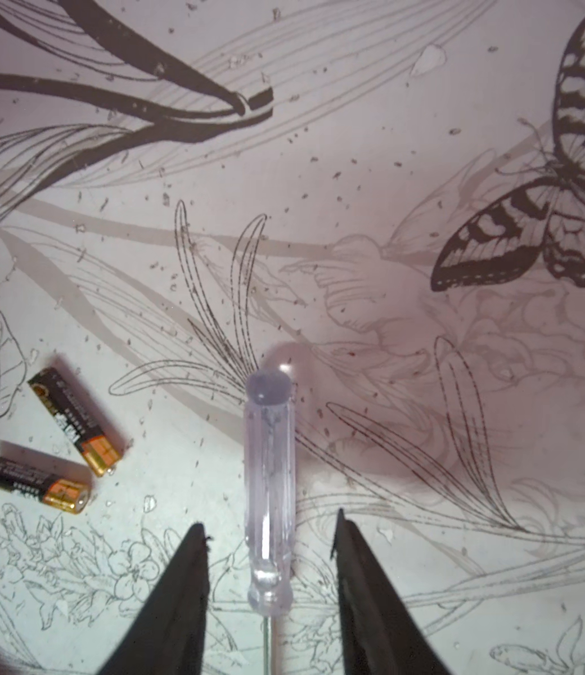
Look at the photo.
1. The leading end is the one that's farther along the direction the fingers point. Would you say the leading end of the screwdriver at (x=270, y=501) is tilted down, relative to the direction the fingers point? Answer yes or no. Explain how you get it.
Ends: upper (x=268, y=369); lower (x=272, y=674)
Axis, lower to upper (right, down, forward): (-0.01, -1.00, -0.07)
Fingers: (-0.06, -0.47, 0.88)
Result: no
